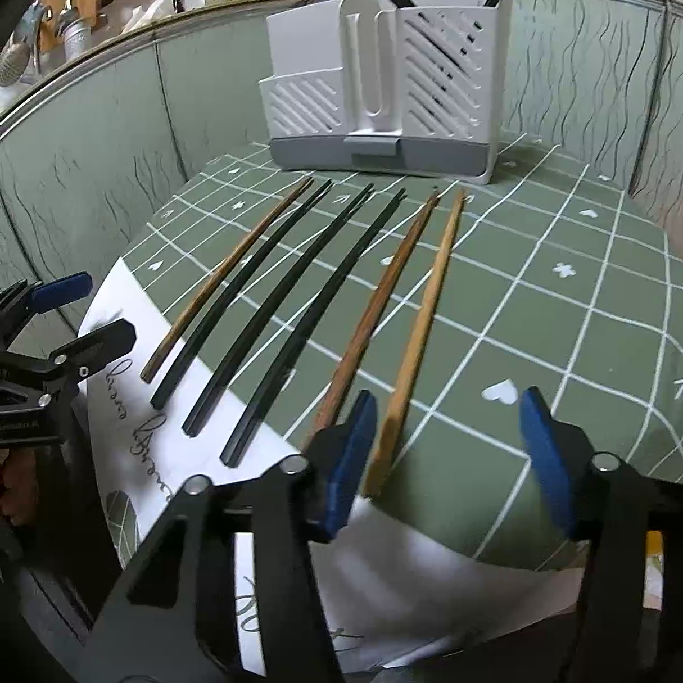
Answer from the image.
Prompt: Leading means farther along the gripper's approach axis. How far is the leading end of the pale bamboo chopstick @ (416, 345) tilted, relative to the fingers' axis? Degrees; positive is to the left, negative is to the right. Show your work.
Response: Ends: upper (463, 192); lower (371, 498)
Axis, lower to upper (right, down, forward): [0.36, -0.78, 0.51]
Fingers: [0.28, -0.33, 0.90]
Result: -13

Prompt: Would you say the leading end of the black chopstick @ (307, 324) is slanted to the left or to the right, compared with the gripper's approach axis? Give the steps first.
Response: Ends: upper (404, 189); lower (227, 466)
Axis, lower to upper (right, down, forward): [0.43, -0.76, 0.48]
Fingers: [0.28, -0.33, 0.90]
Result: Right

